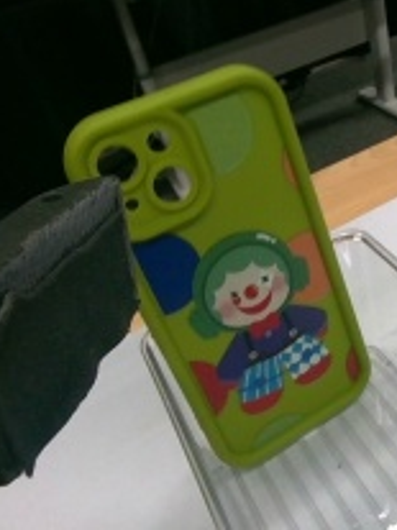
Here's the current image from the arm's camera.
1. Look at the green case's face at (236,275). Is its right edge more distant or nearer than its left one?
more distant
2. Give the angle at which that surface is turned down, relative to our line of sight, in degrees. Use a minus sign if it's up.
21
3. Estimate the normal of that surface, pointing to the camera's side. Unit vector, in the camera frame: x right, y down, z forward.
[0.24, 0.33, -0.91]
